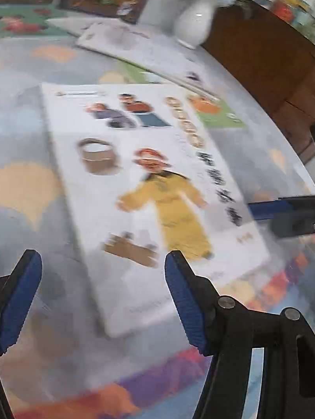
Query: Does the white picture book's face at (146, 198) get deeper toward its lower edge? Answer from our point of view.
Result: No
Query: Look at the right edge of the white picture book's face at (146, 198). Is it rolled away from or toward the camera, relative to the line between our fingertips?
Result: Away from the camera
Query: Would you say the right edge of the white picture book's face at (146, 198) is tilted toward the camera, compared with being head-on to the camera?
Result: No
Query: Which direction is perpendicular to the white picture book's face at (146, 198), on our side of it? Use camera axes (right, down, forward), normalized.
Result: x=0.48, y=-0.47, z=-0.74
